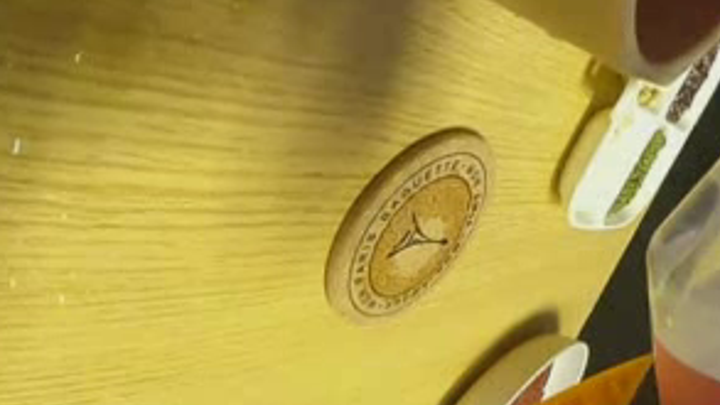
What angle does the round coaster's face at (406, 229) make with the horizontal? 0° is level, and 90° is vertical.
2°.
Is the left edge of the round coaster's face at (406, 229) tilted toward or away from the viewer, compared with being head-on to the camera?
Toward.
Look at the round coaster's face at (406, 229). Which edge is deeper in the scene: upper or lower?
Lower.
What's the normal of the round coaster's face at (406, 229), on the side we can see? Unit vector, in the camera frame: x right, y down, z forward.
(0.69, 0.41, -0.60)
